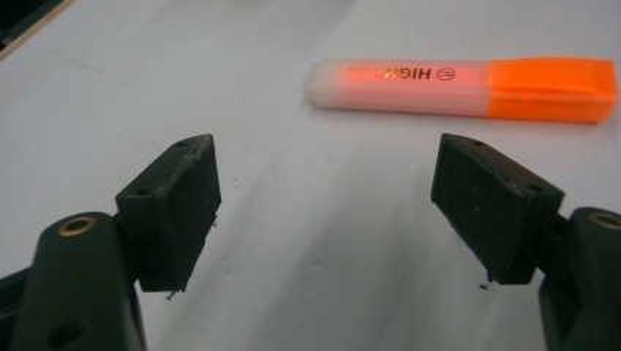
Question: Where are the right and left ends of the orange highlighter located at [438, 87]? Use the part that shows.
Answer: [619, 92] and [305, 84]

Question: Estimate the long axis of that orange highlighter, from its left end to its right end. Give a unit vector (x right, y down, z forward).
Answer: (0.93, 0.12, -0.35)

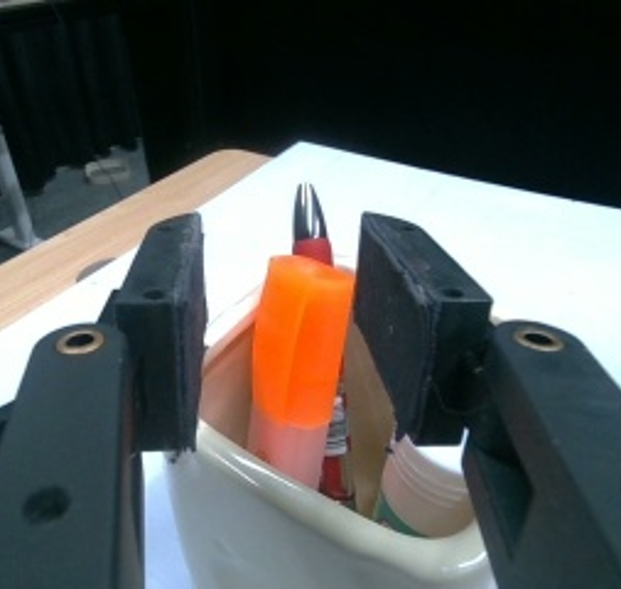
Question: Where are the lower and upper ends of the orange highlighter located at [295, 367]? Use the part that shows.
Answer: [279, 481] and [309, 257]

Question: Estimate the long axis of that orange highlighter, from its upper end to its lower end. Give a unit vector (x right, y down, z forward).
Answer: (-0.13, 0.95, 0.28)

